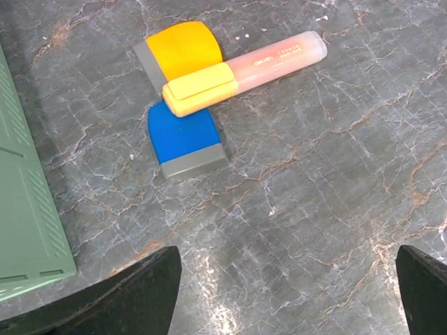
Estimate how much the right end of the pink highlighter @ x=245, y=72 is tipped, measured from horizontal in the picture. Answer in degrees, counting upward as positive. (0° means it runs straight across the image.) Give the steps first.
Ends: right x=324, y=40; left x=166, y=104
Result: 22
